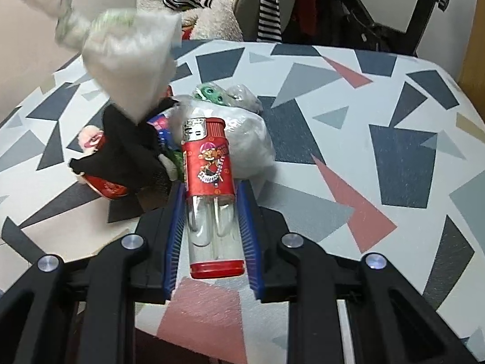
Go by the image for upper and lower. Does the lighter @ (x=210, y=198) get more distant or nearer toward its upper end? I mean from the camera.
More distant.
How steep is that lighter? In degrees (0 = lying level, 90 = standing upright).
16 degrees.
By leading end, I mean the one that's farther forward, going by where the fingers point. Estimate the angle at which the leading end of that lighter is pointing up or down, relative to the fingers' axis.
Up by 39 degrees.
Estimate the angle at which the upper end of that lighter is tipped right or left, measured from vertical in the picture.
Left by 7 degrees.
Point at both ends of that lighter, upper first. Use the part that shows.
(x=201, y=117) and (x=219, y=277)
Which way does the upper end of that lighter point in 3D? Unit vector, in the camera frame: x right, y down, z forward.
[-0.16, -0.91, 0.39]
